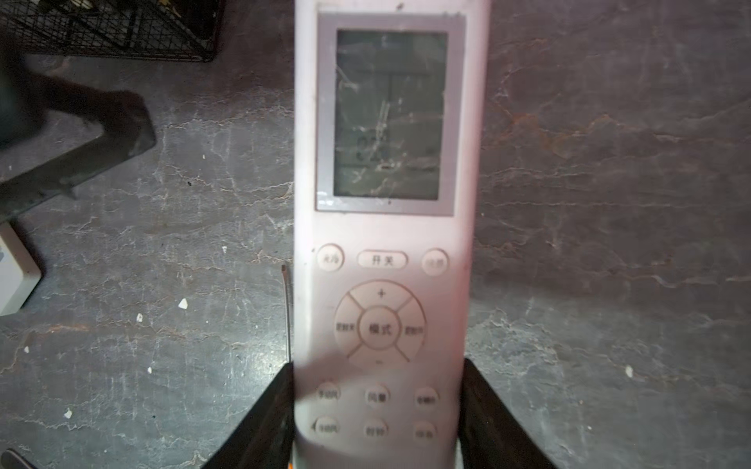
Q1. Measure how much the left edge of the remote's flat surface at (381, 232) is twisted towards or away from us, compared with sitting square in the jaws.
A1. Away from us by 2°.

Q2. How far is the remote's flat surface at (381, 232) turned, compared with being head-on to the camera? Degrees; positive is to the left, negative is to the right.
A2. -1

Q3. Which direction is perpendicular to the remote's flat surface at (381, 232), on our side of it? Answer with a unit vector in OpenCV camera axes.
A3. (-0.01, 0.12, -0.99)

